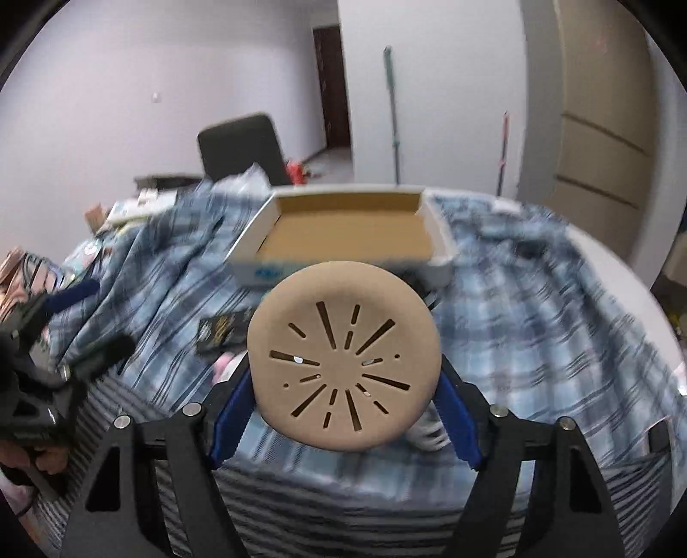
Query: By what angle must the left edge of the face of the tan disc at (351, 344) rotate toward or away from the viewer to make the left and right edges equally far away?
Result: Turn it toward the viewer by 1°.
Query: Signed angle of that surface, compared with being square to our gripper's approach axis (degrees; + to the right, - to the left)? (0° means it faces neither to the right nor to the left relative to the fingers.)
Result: -3
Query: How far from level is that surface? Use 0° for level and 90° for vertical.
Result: 46°.
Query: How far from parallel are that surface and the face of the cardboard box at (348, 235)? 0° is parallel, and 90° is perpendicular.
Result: 46°.
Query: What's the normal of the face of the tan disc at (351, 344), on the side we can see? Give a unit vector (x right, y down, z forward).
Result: x=-0.05, y=-0.07, z=-1.00
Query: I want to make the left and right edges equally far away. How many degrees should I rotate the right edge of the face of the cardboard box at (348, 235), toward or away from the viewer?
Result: Turn it away from the viewer by 7°.
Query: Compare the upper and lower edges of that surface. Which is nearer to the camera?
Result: Lower.
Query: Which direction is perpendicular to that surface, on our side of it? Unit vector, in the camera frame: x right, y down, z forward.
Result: x=-0.08, y=-0.76, z=-0.65
